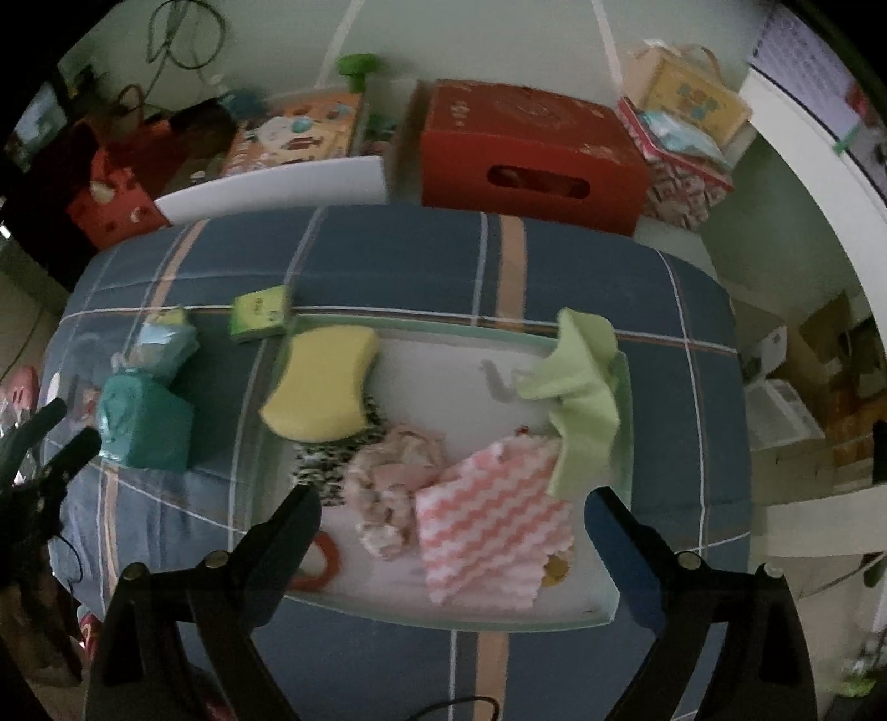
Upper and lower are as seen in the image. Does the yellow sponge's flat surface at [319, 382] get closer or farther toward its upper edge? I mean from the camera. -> Farther.
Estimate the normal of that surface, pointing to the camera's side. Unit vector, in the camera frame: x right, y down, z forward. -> x=-0.03, y=-0.64, z=-0.76
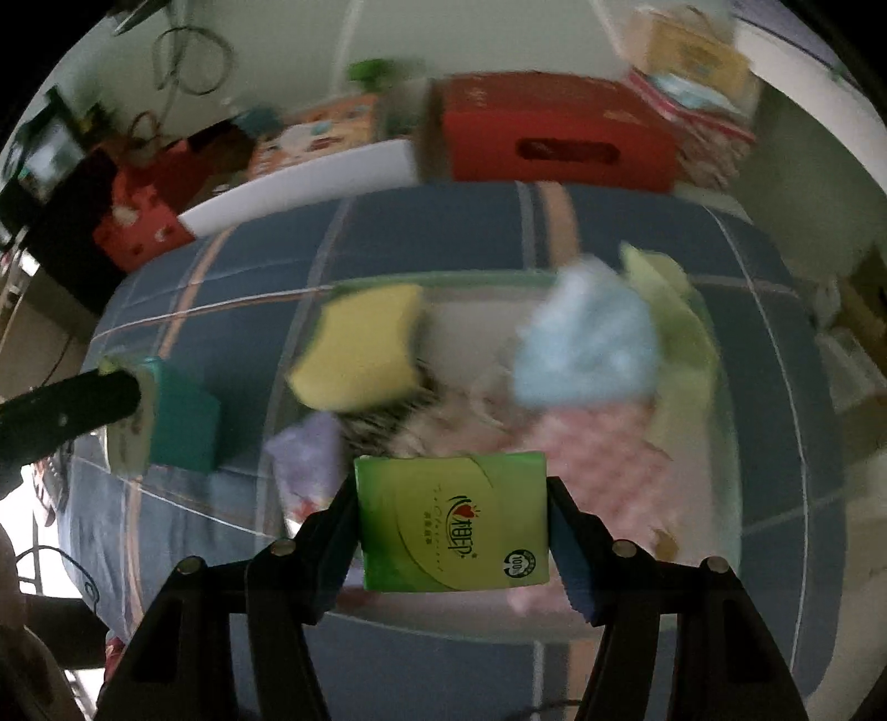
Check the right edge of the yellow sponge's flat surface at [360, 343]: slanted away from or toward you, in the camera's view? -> Toward me.
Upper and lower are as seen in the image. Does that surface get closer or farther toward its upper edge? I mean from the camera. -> Farther.
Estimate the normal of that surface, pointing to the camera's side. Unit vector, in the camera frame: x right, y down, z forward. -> x=-0.21, y=-0.69, z=-0.70
